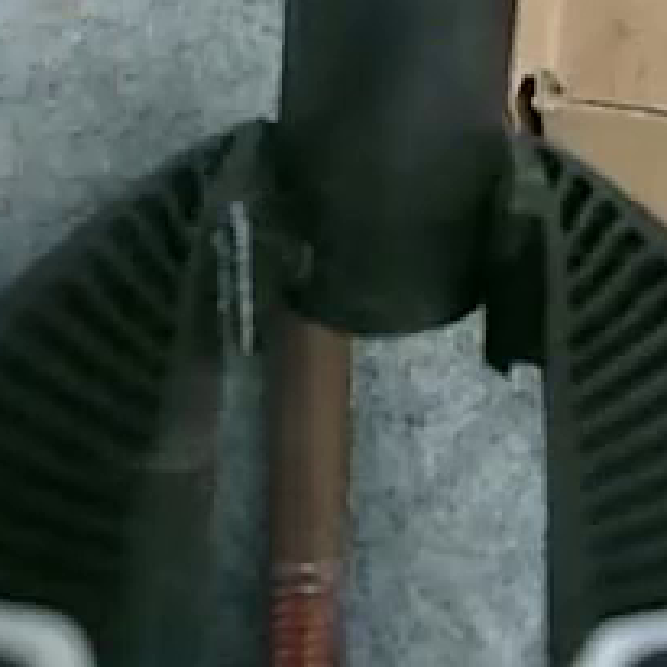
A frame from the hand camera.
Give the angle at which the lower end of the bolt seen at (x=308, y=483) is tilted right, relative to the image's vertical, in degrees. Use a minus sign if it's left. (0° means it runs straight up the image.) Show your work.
Ends: lower (x=303, y=666); upper (x=312, y=315)
Result: -1
